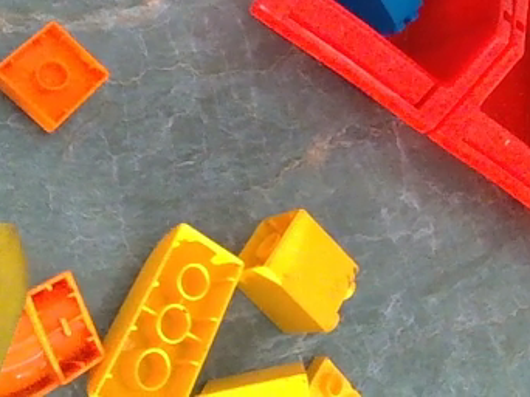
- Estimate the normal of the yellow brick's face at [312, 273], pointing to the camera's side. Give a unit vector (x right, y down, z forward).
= [0.54, -0.17, -0.83]
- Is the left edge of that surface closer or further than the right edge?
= Closer.
